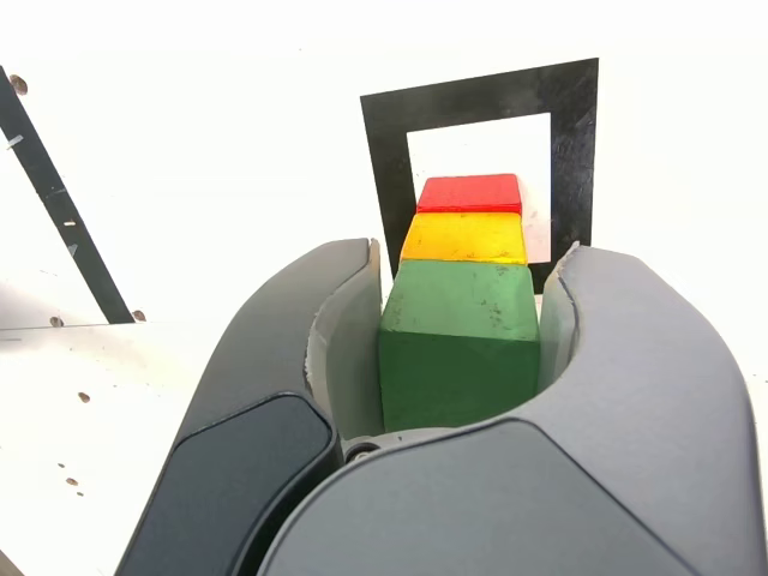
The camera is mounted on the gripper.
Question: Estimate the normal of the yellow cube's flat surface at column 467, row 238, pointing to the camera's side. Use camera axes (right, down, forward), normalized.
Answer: (-0.08, -0.86, -0.50)

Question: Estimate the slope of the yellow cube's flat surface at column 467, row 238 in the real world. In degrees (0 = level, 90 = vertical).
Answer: 90°

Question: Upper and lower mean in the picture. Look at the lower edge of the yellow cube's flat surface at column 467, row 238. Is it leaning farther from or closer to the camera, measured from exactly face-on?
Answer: Closer

